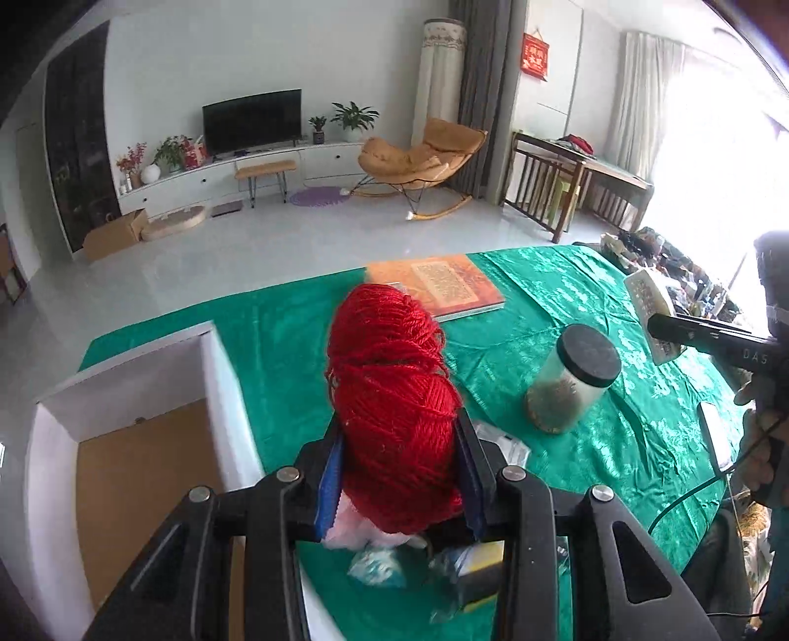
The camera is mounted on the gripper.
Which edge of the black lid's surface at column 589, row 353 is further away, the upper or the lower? upper
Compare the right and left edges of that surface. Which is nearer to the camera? left
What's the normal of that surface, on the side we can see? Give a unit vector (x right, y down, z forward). x=0.07, y=-0.73, z=-0.68
